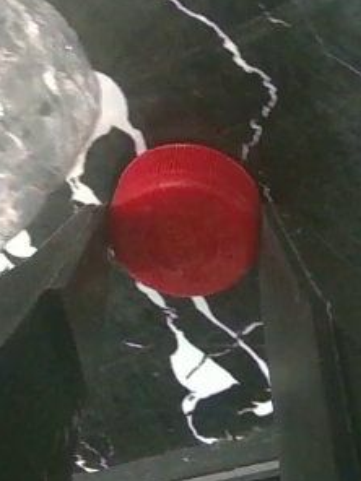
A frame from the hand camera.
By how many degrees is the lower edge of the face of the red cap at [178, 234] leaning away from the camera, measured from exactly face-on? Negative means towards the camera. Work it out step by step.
Normal (right, down, forward): [-0.07, 0.54, -0.84]
Result: 32
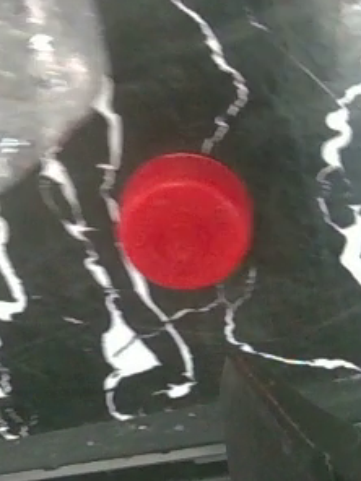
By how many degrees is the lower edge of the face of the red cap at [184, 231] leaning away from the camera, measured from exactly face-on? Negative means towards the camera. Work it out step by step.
Normal (right, down, forward): [-0.08, 0.48, -0.87]
Result: 28
